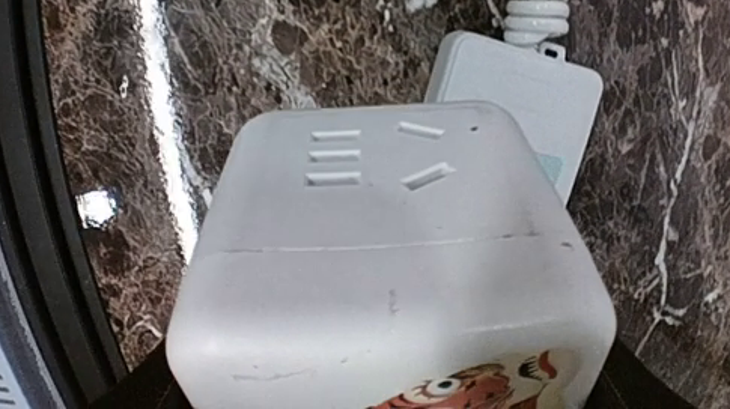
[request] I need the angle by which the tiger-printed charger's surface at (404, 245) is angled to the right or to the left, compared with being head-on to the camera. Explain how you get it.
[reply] Normal (right, down, forward): x=-0.04, y=-0.76, z=-0.65
Result: 0°
